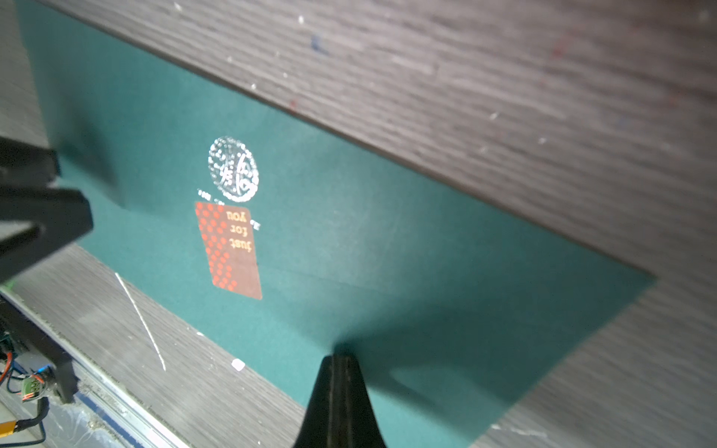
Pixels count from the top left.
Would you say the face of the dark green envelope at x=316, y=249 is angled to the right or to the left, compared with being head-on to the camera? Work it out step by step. Normal (right, down, forward): x=-0.32, y=0.35, z=-0.88
Result: To the left.
